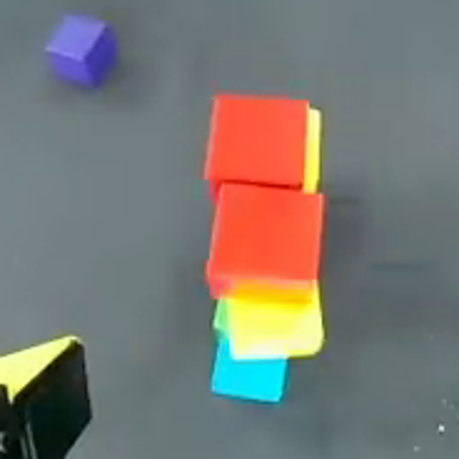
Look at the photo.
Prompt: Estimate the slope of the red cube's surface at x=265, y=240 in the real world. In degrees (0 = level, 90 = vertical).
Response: 1 degree.

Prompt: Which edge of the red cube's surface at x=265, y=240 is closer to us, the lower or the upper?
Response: The lower edge.

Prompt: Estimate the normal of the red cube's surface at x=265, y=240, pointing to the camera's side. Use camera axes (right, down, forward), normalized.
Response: (-0.05, -0.32, -0.95)

